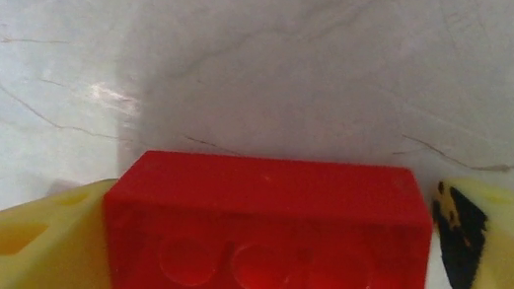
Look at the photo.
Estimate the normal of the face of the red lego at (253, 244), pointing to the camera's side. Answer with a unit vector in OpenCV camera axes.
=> x=-0.18, y=0.37, z=-0.91
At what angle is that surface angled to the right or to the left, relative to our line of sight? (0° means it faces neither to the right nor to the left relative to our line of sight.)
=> 13° left
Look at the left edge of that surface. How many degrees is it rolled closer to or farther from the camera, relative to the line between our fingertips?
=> 7° farther
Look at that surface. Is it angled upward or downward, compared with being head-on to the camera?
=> down
